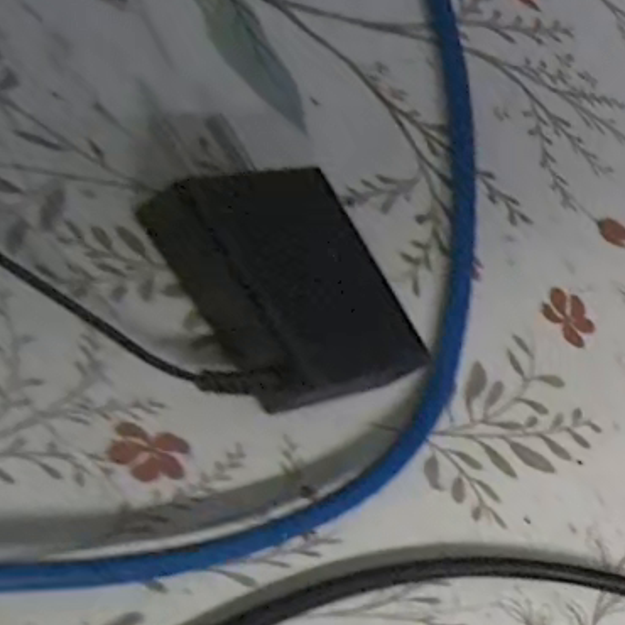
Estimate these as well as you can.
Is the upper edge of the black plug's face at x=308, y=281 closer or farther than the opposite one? Farther
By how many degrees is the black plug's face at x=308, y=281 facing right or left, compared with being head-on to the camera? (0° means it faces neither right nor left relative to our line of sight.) 25° right
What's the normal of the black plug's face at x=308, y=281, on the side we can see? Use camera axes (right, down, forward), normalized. [0.40, -0.32, -0.86]
